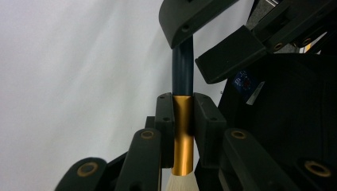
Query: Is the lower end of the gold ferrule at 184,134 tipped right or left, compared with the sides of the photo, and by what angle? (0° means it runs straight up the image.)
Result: Right by 1 degree.
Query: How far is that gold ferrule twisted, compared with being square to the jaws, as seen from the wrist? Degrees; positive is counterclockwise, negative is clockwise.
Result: 2
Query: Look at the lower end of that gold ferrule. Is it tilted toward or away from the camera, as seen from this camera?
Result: Away from the camera.
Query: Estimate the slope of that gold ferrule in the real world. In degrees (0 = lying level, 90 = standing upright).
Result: 15 degrees.
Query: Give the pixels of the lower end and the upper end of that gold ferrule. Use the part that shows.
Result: 184,175 and 183,95
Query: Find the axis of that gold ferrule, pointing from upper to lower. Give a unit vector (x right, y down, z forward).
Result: x=0.04, y=0.98, z=0.19
